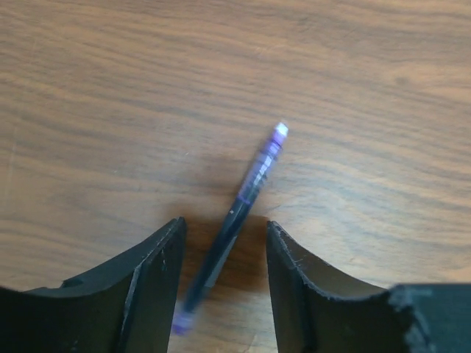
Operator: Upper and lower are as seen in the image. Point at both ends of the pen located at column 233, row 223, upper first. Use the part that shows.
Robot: column 283, row 124 and column 176, row 334
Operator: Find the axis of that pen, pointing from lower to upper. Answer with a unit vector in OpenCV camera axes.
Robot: (0.45, -0.89, 0.01)
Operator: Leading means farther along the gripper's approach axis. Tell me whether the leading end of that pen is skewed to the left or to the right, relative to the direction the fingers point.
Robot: Right
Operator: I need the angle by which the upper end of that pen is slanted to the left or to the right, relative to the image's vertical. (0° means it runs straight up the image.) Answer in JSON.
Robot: {"direction": "right", "degrees": 27}
